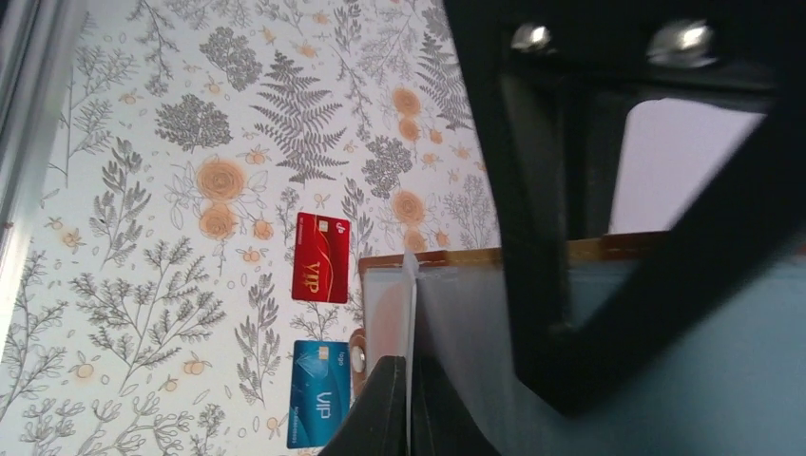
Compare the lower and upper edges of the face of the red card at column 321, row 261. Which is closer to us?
The lower edge.
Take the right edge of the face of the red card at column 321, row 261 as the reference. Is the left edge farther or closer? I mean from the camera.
Closer.
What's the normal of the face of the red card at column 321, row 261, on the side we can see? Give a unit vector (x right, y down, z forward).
[0.48, -0.33, -0.81]
